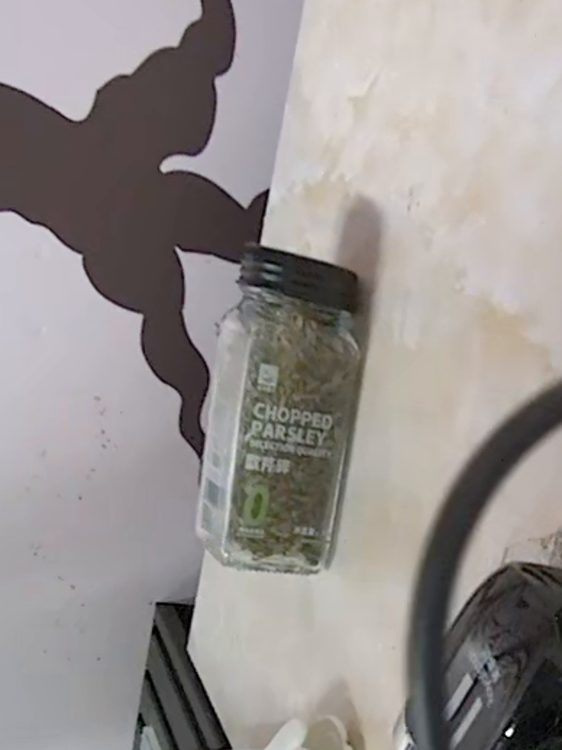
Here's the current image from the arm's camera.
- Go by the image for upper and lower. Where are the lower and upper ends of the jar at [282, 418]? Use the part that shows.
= [263, 571] and [301, 255]
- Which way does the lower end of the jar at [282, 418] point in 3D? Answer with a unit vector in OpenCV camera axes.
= (-0.16, 0.99, -0.01)
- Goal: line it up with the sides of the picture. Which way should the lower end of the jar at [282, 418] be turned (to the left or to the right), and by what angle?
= turn it right by 7°
